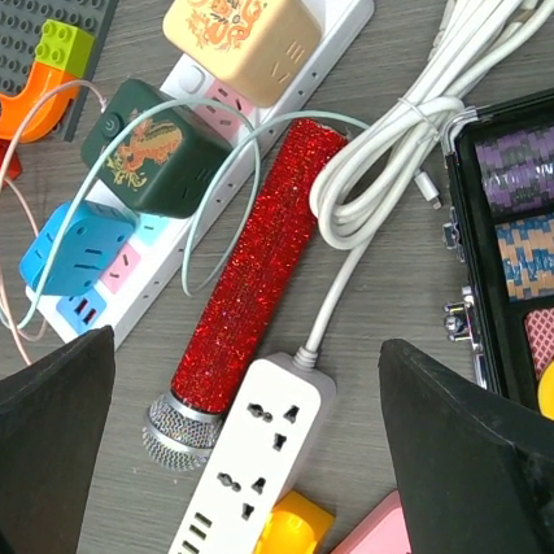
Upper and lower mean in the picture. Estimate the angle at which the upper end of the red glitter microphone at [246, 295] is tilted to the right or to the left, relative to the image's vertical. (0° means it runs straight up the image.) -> 24 degrees to the right
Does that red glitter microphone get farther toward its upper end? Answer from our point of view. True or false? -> false
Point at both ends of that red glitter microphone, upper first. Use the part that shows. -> [322, 124] and [170, 469]
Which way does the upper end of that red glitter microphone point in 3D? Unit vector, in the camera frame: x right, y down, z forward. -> (0.40, -0.91, -0.12)
